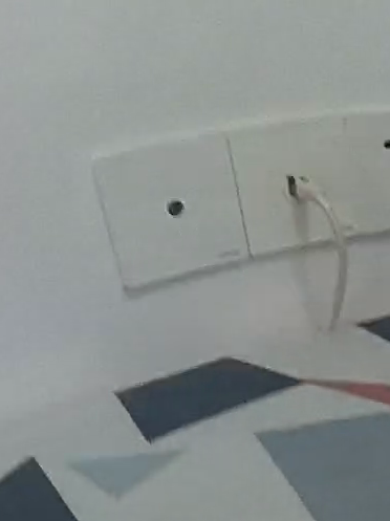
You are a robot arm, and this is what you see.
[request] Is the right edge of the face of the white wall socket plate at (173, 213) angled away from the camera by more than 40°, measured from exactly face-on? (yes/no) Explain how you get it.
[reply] Normal (right, down, forward): [0.38, 0.18, -0.91]
Result: no
